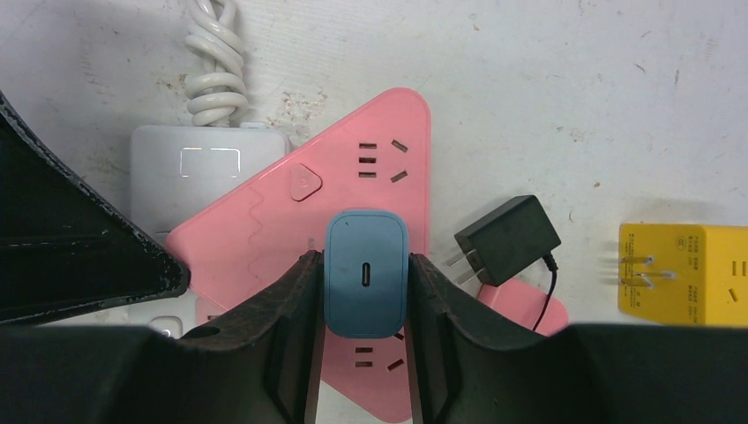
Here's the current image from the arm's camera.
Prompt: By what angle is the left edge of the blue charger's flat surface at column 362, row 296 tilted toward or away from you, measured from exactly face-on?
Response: Toward me by 4 deg.

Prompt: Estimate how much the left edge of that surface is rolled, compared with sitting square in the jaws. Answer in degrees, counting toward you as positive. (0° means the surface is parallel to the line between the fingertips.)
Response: 5

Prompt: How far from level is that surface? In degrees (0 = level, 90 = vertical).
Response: 4 deg.

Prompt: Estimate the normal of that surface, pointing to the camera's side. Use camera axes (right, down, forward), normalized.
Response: [0.10, 0.00, -0.99]

